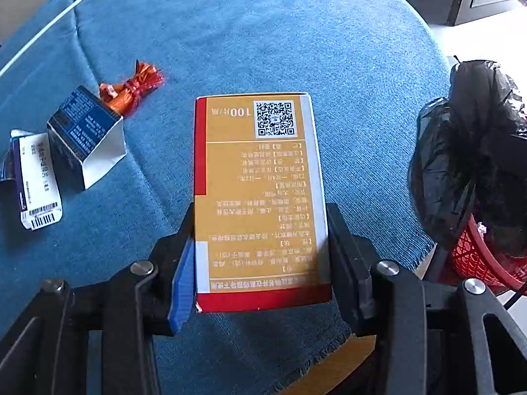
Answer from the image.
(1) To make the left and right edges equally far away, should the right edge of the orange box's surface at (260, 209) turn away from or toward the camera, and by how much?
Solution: Turn it 6 degrees toward the camera.
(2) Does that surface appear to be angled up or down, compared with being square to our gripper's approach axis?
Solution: Up.
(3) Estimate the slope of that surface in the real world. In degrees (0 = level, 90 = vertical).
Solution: 16 degrees.
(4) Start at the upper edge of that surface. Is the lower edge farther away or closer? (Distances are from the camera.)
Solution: Closer.
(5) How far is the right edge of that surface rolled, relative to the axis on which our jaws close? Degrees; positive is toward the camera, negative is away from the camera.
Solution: -5
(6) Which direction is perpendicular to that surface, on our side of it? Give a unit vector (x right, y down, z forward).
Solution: x=0.12, y=-0.23, z=-0.97
